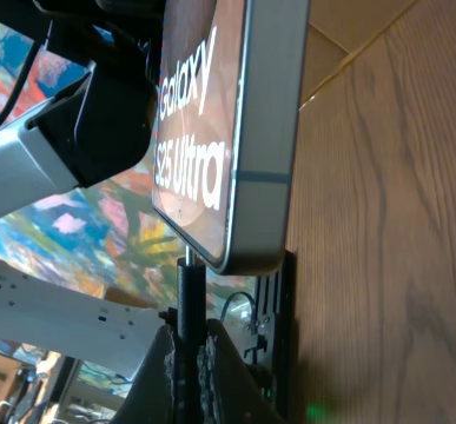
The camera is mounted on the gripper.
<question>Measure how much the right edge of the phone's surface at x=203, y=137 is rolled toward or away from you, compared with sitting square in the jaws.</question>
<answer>78° toward me</answer>
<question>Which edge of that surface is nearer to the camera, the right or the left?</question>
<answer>the right edge</answer>
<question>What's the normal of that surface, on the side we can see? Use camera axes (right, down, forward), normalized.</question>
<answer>[-0.94, -0.06, -0.32]</answer>
